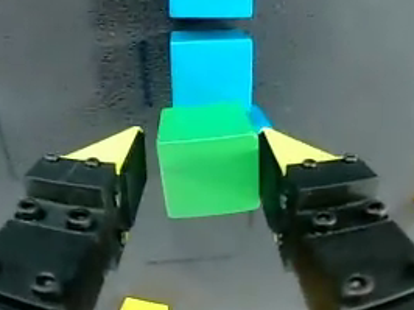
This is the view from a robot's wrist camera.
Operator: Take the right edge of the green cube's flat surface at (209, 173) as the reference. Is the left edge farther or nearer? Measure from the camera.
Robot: nearer
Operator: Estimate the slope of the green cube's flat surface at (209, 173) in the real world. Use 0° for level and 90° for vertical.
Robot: 4 deg
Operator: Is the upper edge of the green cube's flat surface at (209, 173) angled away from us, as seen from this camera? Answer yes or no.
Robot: no
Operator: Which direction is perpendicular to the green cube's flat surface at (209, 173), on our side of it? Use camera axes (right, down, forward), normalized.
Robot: x=0.15, y=0.44, z=-0.88
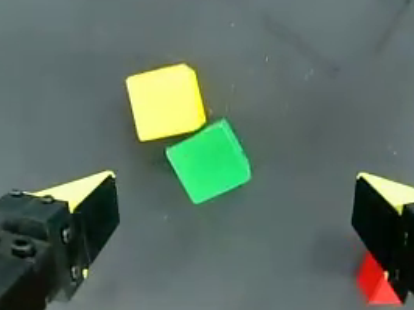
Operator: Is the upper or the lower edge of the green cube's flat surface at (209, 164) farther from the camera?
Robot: the lower edge
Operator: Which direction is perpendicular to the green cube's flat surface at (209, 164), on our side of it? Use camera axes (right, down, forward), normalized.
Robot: x=-0.09, y=0.20, z=-0.98
